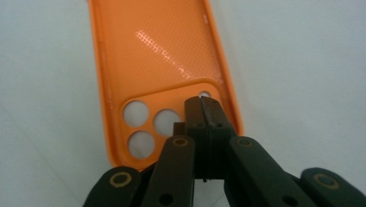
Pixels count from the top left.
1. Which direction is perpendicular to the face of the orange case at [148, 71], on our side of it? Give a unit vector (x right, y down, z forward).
[-0.07, -0.12, -0.99]
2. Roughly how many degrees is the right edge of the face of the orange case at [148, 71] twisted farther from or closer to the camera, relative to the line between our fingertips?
5° closer
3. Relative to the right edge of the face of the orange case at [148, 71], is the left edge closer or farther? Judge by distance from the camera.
farther
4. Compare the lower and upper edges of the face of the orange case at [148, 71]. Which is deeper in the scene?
upper
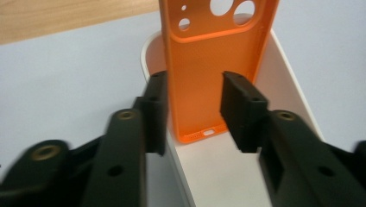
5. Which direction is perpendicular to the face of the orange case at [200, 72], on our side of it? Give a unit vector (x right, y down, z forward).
[0.27, 0.67, -0.69]
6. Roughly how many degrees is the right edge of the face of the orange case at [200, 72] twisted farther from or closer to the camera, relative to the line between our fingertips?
16° farther
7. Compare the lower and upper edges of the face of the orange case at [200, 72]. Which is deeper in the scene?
lower
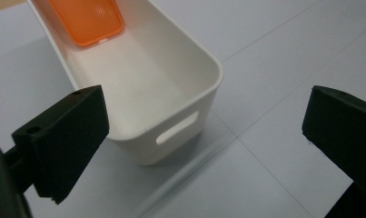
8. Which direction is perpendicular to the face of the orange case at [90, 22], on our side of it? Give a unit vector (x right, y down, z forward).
[0.42, 0.37, -0.83]
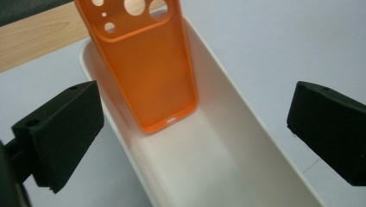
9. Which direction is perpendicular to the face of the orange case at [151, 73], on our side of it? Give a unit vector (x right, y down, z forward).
[0.41, 0.53, -0.74]
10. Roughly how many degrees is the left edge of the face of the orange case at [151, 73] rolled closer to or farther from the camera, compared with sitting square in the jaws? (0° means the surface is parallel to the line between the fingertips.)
24° closer
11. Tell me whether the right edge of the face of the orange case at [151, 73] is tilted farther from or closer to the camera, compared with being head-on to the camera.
farther
